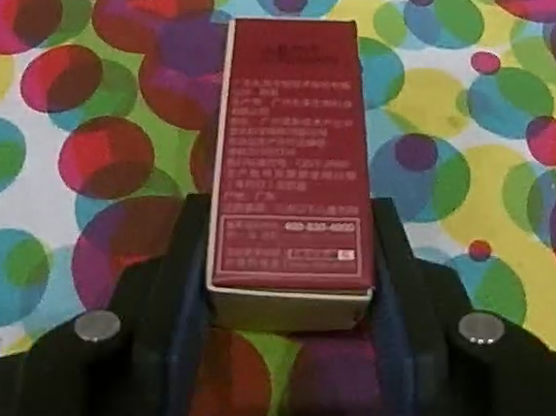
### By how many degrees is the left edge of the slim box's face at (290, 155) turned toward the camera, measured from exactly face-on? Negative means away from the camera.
2

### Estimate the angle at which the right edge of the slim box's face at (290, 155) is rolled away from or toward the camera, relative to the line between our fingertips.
1 degree away

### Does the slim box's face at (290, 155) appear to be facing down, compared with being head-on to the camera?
no

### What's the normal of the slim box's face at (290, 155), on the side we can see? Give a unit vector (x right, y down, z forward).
(0.01, -0.42, -0.91)

